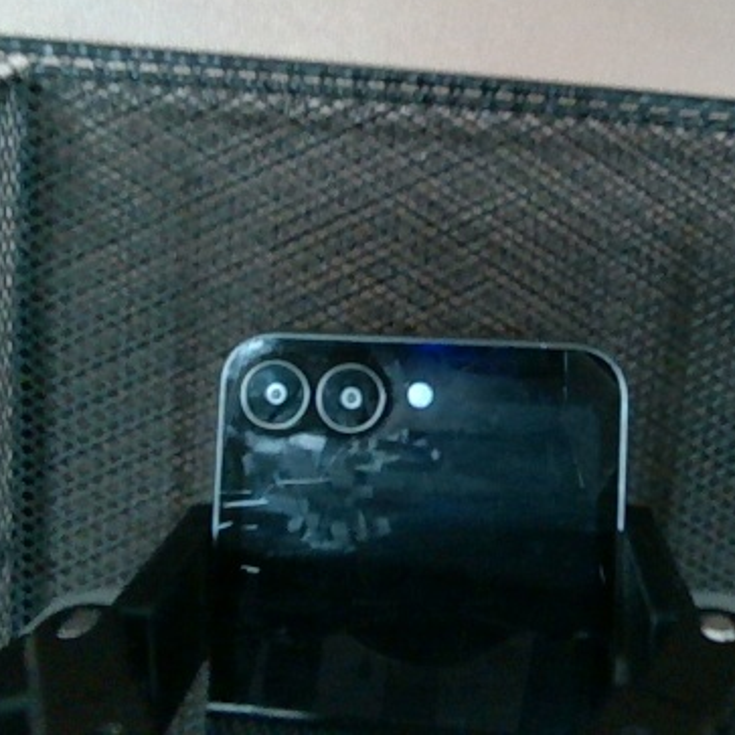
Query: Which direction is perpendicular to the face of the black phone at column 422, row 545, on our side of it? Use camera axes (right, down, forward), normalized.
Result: (-0.15, 0.08, -0.99)
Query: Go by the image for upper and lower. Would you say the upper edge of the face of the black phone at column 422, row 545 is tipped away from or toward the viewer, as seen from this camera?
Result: toward
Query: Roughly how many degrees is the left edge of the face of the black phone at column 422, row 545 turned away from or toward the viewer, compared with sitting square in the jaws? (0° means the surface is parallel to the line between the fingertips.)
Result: away by 1 degree
